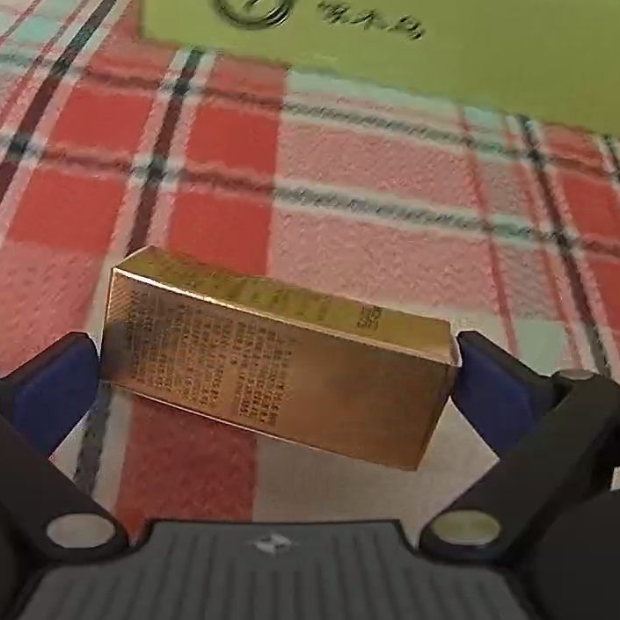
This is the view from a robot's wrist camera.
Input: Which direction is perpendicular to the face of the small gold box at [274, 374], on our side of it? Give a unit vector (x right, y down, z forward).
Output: x=-0.11, y=0.32, z=-0.94
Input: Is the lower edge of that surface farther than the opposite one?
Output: Yep
